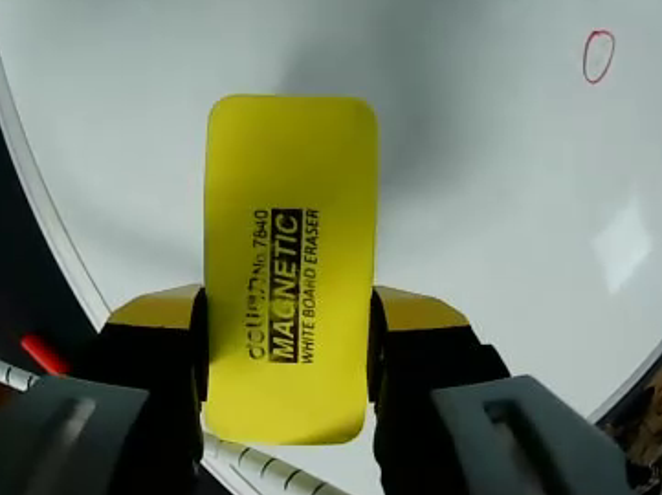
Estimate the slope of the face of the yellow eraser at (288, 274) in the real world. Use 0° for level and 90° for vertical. 5 deg
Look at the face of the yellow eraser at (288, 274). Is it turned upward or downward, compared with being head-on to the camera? down
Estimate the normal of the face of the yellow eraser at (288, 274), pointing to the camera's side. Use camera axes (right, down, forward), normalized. [0.10, 0.13, -0.99]
